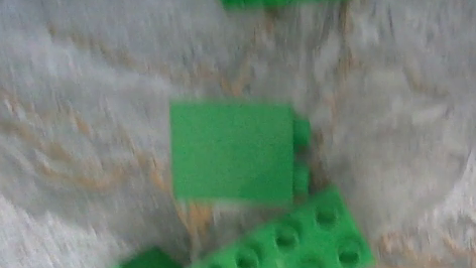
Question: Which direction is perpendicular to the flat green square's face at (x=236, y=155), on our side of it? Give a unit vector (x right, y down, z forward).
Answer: [-0.21, -0.06, -0.98]

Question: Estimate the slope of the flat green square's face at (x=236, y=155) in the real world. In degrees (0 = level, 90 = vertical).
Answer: 1°

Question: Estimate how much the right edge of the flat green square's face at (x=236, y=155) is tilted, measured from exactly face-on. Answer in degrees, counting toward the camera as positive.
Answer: 12

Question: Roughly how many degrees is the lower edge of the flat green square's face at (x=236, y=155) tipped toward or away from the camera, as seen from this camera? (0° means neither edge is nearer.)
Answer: 0°

